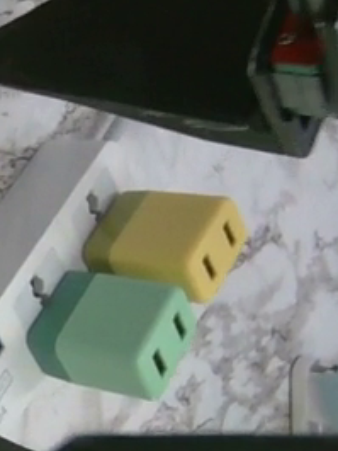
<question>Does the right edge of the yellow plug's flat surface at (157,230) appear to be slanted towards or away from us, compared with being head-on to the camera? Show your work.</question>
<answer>Normal (right, down, forward): x=-0.29, y=-0.69, z=-0.66
Result: Towards us</answer>
